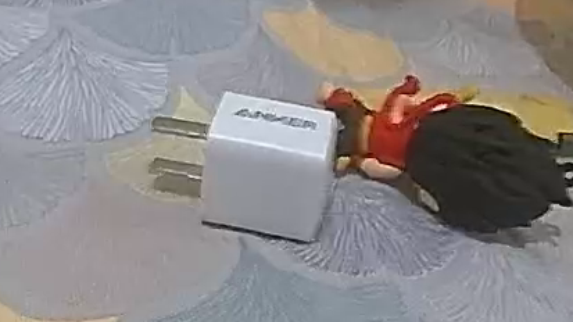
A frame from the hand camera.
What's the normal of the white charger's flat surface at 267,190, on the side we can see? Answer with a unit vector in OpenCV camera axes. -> [-0.12, 0.50, -0.86]
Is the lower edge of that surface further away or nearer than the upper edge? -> Further away.
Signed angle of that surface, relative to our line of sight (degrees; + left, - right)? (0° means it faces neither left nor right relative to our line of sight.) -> 10
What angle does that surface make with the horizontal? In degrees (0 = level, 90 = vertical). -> 90°.
